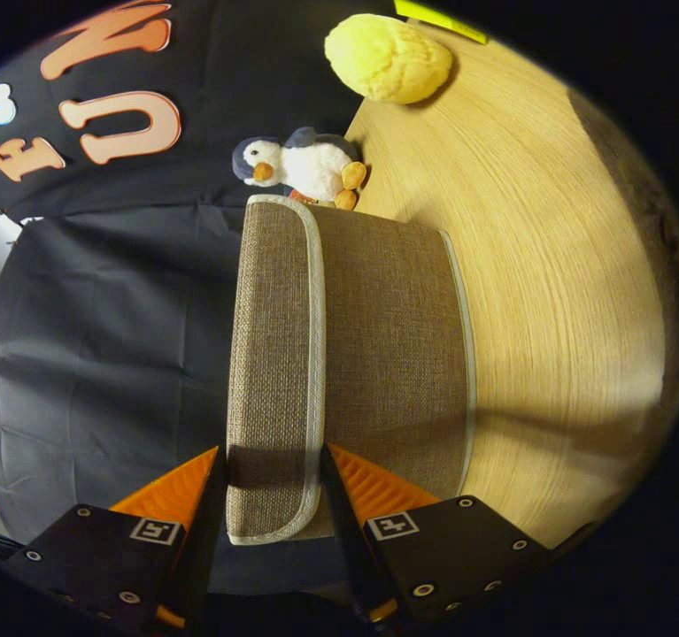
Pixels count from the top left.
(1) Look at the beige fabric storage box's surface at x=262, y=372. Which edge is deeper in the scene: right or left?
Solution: the right edge
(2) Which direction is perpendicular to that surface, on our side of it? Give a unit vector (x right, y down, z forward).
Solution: x=0.48, y=-0.27, z=-0.84
